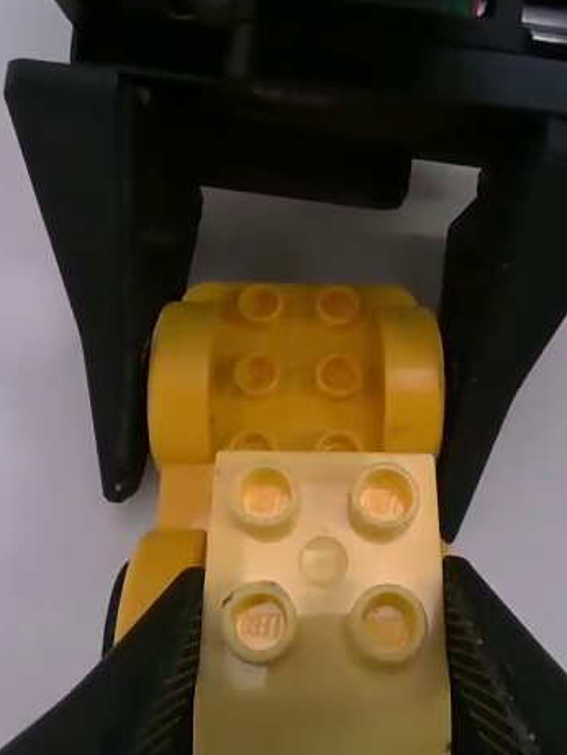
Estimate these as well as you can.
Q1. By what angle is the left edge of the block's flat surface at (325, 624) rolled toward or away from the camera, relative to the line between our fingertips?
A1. 0 degrees

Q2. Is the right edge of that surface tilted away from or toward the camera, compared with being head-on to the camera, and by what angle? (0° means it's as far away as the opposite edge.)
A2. 0 degrees

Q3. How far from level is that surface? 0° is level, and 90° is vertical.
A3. 4 degrees

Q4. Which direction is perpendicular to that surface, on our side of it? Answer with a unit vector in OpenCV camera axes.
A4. [-0.05, -0.37, -0.93]

